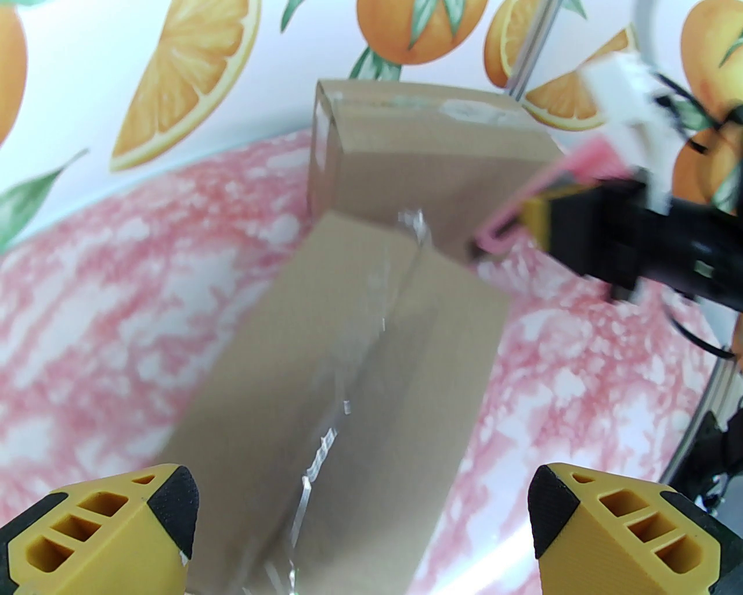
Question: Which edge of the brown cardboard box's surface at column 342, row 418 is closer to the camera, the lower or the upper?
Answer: the lower edge

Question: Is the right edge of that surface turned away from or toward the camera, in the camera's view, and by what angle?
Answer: away from the camera by 2 degrees

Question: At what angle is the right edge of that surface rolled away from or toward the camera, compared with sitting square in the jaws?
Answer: away from the camera by 2 degrees

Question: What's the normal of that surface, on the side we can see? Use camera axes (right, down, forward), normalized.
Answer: [0.10, -0.48, -0.87]

